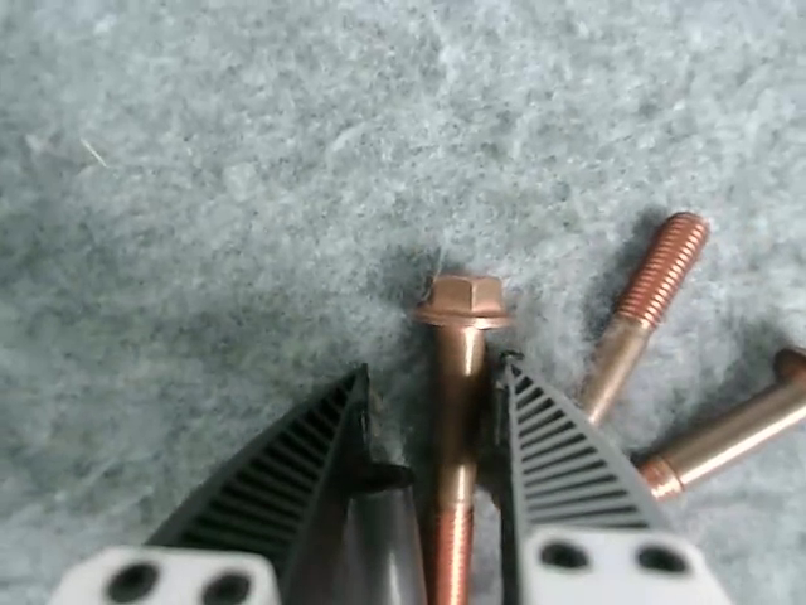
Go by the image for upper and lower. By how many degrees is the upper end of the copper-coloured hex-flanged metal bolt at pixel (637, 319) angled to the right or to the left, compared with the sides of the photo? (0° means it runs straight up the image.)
28 deg to the right
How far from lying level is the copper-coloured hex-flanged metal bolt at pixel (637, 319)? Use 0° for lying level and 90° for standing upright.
5 deg
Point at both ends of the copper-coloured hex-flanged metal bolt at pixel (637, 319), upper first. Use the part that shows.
(693, 214) and (583, 418)
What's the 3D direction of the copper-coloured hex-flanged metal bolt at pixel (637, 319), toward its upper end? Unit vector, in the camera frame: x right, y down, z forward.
x=0.44, y=-0.89, z=-0.09
